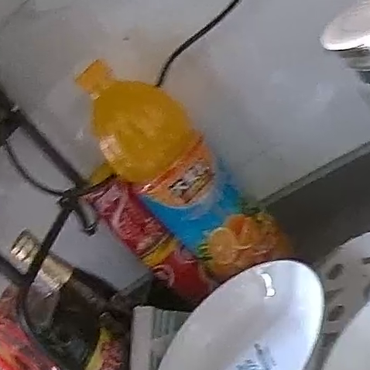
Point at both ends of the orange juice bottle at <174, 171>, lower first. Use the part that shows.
<267, 276> and <87, 66>
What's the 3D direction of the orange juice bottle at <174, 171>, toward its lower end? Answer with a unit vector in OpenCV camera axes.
x=0.66, y=0.73, z=0.19
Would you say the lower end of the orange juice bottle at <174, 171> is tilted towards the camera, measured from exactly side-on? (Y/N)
N
